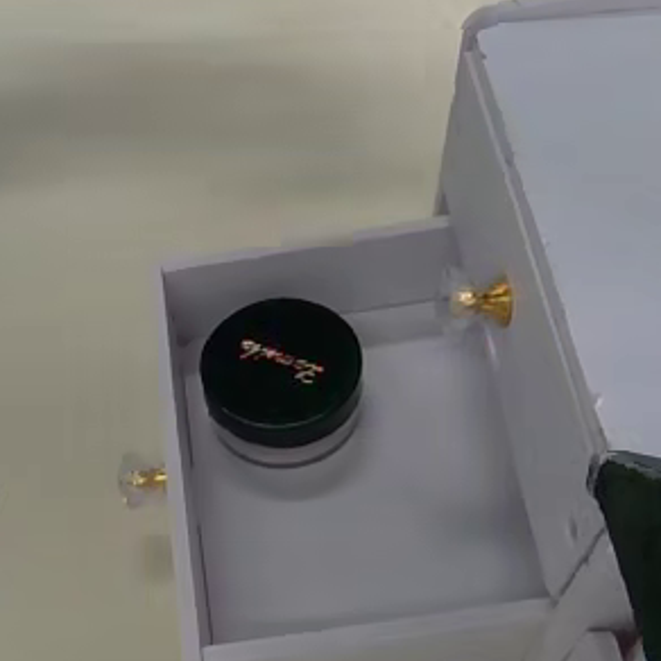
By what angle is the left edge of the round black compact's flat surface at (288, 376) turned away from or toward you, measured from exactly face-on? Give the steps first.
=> Normal (right, down, forward): [-0.03, -0.53, -0.85]
Result: Away by 4°
